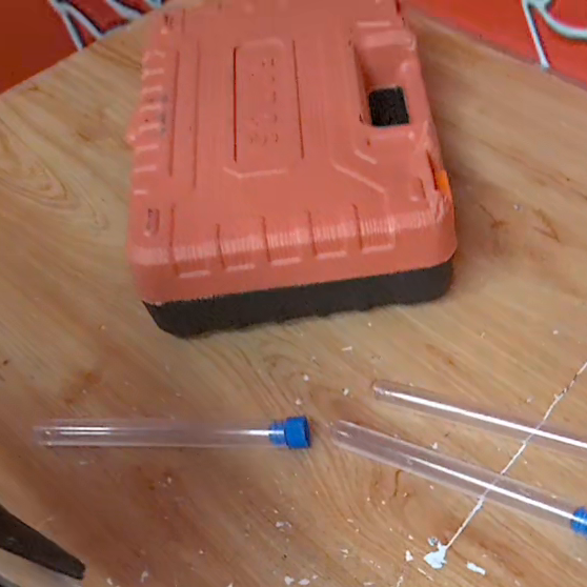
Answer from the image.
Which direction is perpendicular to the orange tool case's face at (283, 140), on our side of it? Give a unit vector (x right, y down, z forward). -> x=-0.15, y=-0.77, z=-0.61
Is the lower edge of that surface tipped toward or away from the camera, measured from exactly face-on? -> toward
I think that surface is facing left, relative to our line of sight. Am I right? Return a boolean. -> true
